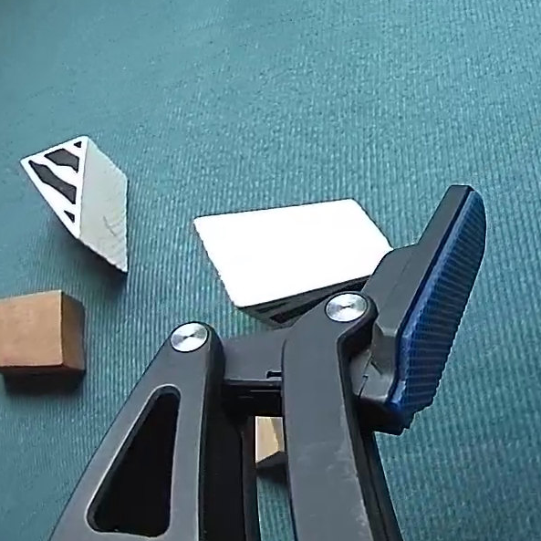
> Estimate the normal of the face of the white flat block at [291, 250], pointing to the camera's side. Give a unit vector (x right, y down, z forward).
(0.24, -0.64, -0.73)
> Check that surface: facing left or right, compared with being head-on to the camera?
Right.
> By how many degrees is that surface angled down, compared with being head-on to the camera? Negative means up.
-44
